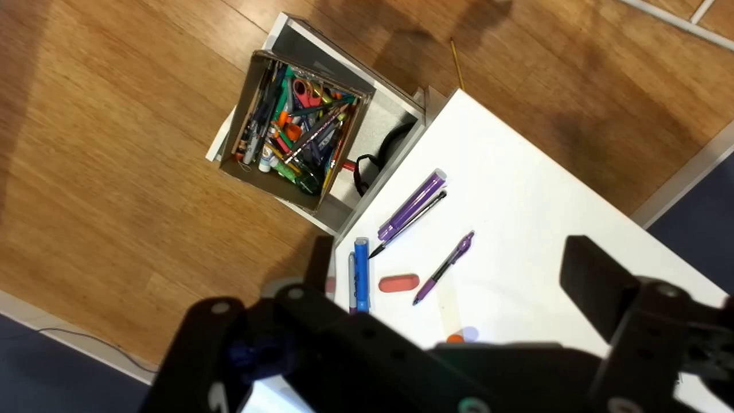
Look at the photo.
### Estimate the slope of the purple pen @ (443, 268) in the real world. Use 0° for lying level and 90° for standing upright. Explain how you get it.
Ends: lower (412, 304); upper (474, 232)
Axis, upper to lower (right, down, forward): (-0.54, 0.76, 0.36)
Up: (-0.12, 0.38, -0.92)
Result: 2°

